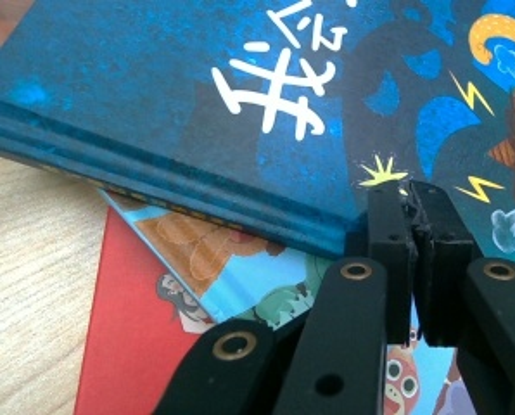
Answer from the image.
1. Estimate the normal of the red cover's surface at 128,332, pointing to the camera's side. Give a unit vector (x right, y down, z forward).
[0.09, -0.28, -0.96]
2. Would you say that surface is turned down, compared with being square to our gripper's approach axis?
no
